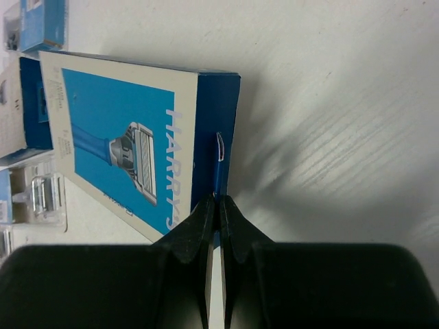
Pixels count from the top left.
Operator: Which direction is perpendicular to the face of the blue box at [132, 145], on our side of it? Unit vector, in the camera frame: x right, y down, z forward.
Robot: x=-0.63, y=0.24, z=-0.74
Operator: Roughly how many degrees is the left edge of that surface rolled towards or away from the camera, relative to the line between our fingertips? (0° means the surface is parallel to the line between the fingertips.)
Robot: 40 deg away
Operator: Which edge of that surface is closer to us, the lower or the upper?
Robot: upper
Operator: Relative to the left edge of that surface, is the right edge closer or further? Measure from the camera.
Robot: closer
